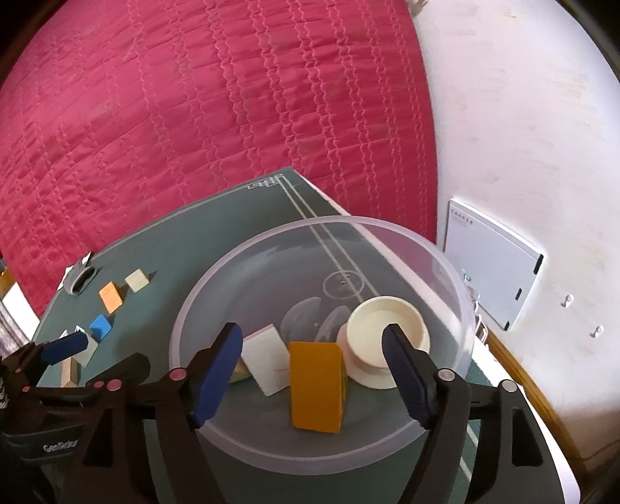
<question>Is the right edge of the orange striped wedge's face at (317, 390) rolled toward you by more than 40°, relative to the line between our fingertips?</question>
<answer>no</answer>
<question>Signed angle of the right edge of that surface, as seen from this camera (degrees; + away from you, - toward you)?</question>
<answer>-15</answer>
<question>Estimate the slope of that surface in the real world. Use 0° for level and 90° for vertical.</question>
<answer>42°</answer>
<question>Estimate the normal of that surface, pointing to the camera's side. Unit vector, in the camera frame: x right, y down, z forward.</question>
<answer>(-0.26, -0.18, -0.95)</answer>
